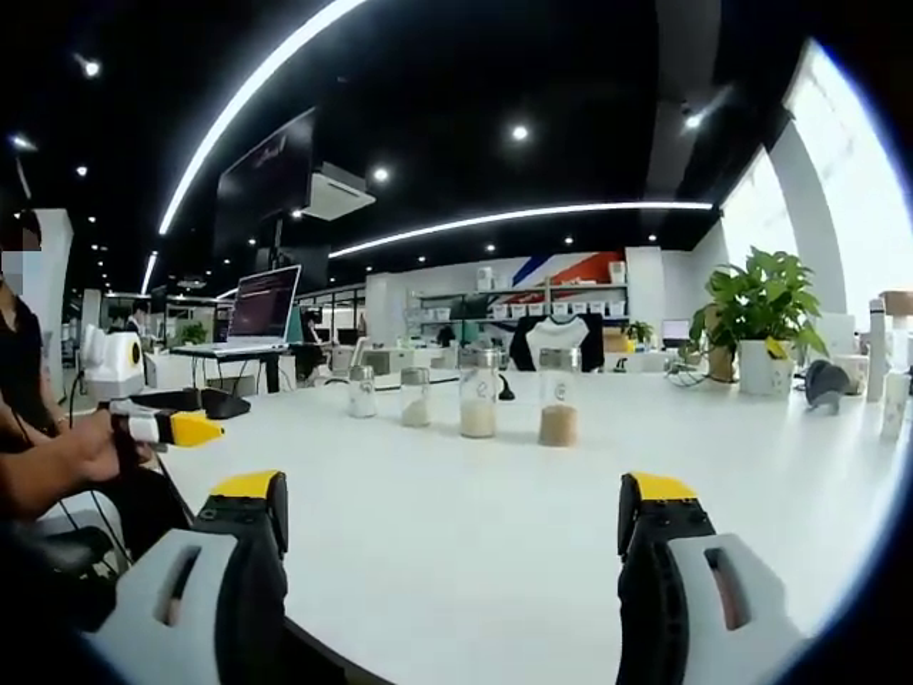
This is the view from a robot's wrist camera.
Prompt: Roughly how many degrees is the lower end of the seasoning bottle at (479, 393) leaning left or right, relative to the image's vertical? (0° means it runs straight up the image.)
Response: 2 degrees left

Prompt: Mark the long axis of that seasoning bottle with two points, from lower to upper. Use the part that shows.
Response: (477, 437) and (481, 349)

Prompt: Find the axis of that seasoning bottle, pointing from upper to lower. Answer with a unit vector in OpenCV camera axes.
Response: [-0.03, 1.00, 0.01]

